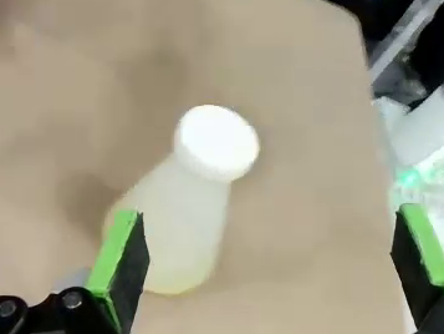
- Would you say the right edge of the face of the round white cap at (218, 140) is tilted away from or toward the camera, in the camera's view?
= Away.
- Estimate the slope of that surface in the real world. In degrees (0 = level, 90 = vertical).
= 4°.
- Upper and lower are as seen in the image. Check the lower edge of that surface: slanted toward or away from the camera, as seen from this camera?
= Toward.
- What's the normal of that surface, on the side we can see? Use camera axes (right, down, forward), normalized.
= x=0.31, y=-0.60, z=-0.73
